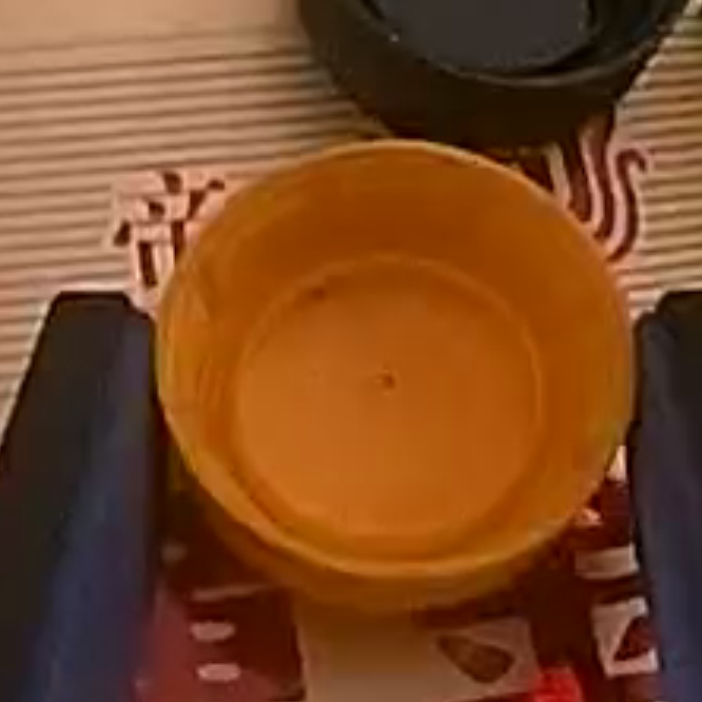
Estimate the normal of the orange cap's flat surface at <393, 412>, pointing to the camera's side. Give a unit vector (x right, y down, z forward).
[0.10, -0.22, -0.97]
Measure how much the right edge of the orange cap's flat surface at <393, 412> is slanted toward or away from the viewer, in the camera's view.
away by 7°
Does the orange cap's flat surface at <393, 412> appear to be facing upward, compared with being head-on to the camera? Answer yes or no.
yes
